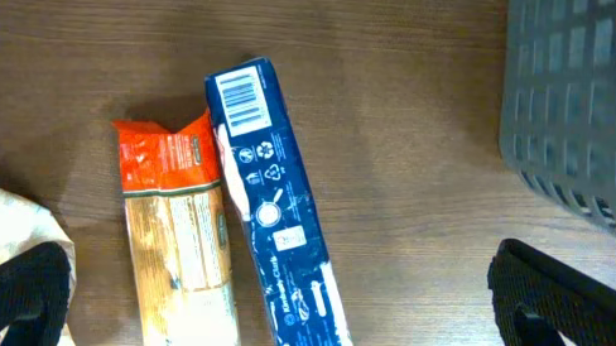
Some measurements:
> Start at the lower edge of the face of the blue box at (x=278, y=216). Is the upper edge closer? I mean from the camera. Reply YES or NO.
YES
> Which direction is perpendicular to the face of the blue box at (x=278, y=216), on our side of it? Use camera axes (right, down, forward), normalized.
(0.07, 0.12, -0.99)
